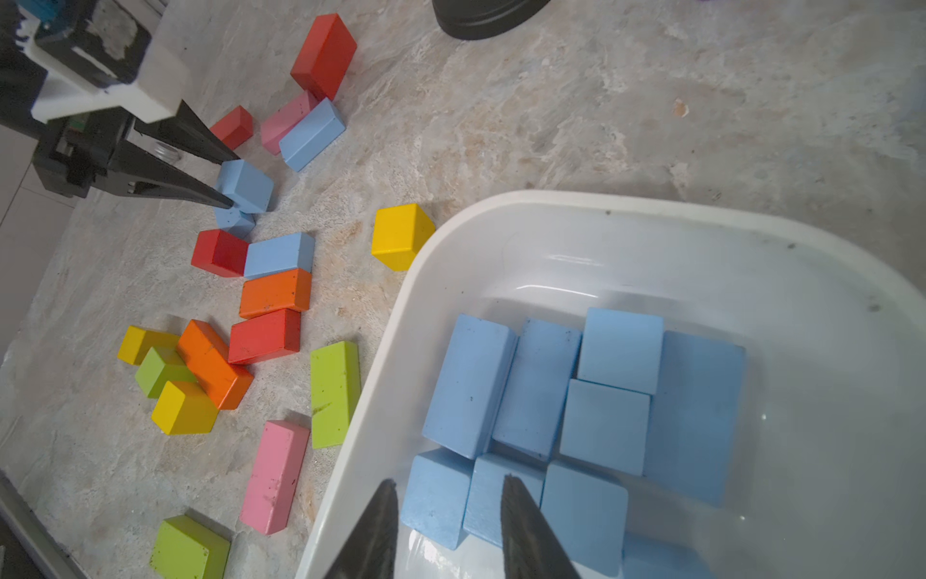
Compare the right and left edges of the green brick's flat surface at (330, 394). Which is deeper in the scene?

the left edge

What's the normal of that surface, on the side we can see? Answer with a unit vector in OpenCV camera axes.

x=-0.33, y=-0.30, z=-0.90

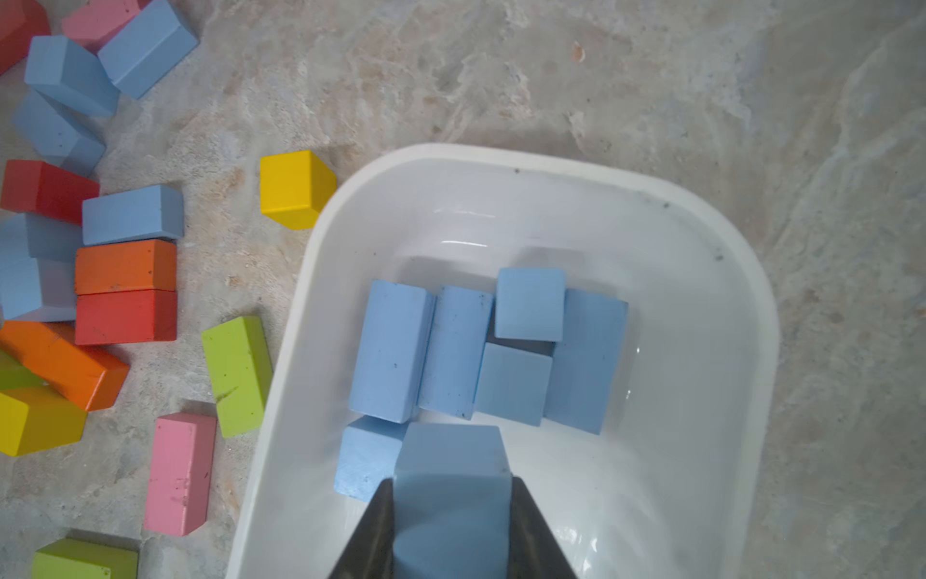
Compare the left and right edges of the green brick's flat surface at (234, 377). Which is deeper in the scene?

the left edge

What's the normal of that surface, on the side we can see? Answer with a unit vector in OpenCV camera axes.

x=-0.09, y=-0.12, z=-0.99

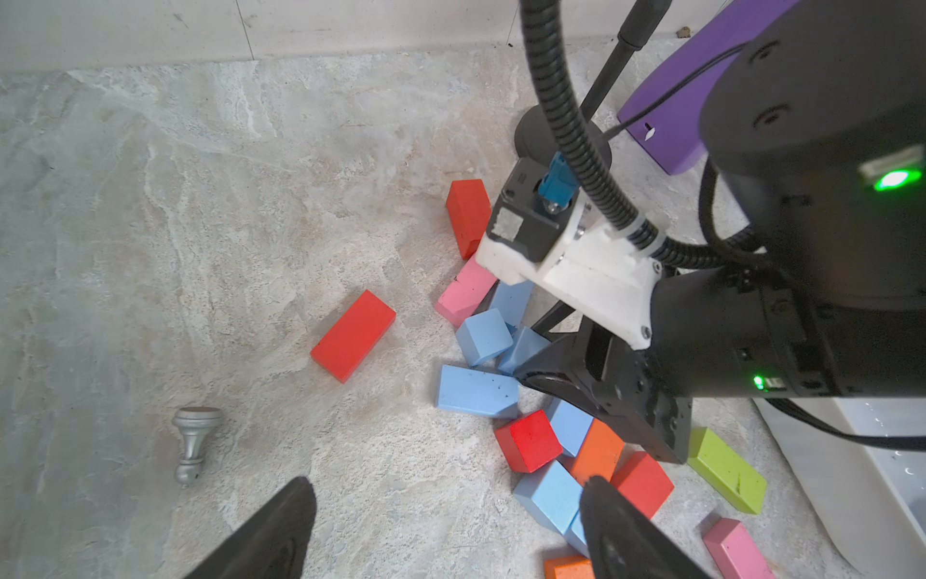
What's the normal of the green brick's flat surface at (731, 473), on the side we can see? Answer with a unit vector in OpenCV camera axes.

x=0.26, y=-0.41, z=-0.88

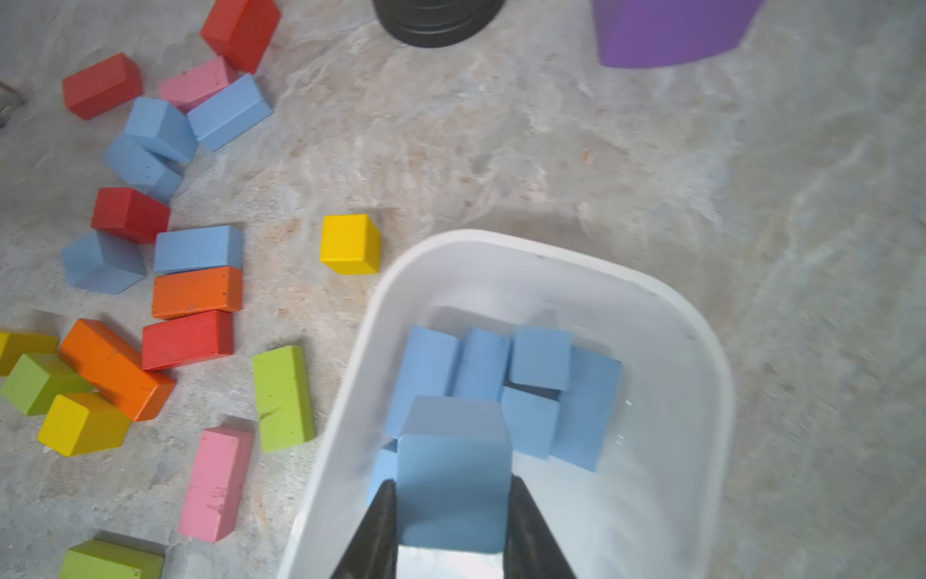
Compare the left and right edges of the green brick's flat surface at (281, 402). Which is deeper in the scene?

the left edge

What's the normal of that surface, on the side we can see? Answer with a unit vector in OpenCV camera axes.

x=-0.09, y=-0.24, z=-0.97

